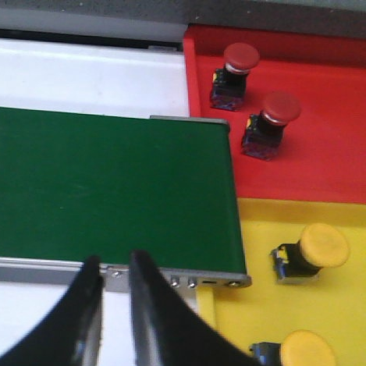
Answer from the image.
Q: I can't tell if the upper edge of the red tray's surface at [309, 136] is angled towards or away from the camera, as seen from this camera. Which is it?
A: away from the camera
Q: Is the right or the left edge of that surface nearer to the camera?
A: the left edge
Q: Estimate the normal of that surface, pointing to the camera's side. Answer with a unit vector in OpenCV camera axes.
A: x=0.21, y=-0.49, z=-0.85
